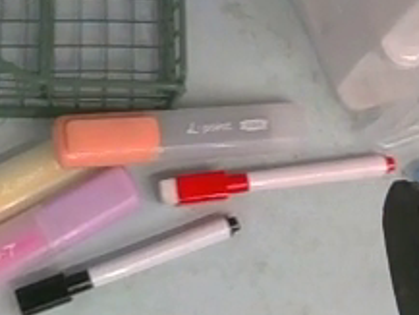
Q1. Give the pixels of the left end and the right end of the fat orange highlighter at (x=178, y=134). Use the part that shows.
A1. (x=55, y=145) and (x=302, y=123)

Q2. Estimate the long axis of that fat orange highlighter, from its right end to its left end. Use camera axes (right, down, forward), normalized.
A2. (-0.90, 0.09, -0.42)

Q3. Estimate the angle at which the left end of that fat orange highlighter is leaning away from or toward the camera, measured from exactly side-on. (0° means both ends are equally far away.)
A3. 23° toward

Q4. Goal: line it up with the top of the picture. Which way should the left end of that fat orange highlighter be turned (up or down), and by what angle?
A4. Turn it 5° up

